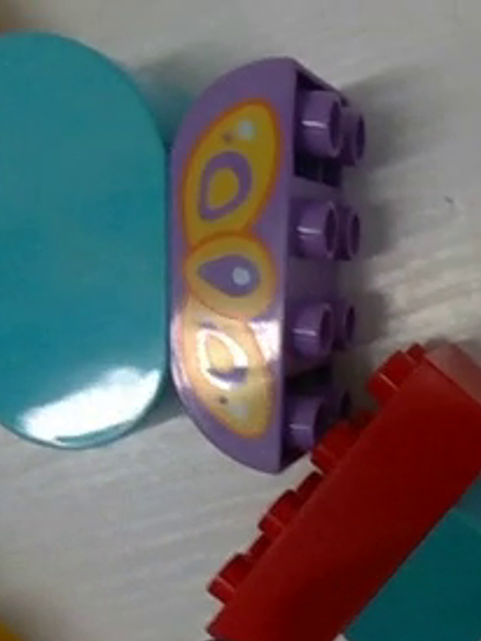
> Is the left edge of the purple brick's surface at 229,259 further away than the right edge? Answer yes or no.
yes
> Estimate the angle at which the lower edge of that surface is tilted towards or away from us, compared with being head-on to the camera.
0°
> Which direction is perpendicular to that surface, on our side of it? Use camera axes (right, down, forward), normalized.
x=-0.36, y=0.06, z=-0.93
